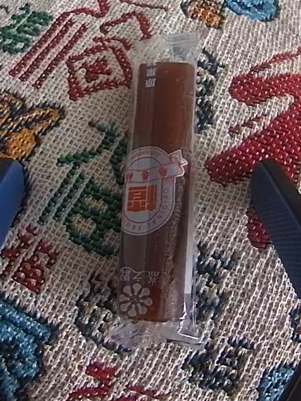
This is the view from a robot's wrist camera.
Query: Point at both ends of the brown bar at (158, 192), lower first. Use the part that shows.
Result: (147, 320) and (166, 61)
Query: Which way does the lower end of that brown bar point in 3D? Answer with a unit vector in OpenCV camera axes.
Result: x=-0.07, y=0.95, z=-0.31
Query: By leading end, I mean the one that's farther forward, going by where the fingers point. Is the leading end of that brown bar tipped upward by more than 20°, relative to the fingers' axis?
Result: yes
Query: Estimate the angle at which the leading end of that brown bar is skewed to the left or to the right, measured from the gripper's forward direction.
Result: 7° right
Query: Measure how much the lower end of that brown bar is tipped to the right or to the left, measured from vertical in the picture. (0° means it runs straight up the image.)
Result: 4° left
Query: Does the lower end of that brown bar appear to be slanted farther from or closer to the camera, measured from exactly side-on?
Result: closer
